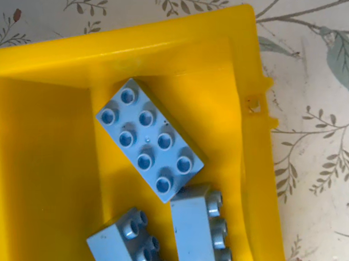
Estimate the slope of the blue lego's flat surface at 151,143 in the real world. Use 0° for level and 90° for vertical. 2 degrees
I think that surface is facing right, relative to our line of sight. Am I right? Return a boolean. false
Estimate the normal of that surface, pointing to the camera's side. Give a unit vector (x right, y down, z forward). [-0.23, 0.05, -0.97]
